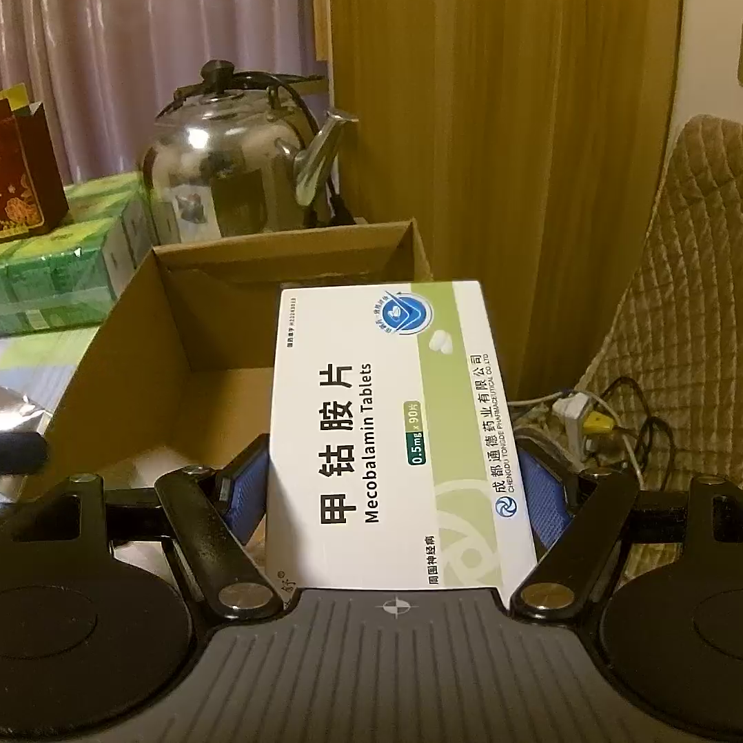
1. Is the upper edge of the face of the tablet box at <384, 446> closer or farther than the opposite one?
farther
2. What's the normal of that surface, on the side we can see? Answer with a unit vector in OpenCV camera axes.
[-0.04, -0.55, -0.83]
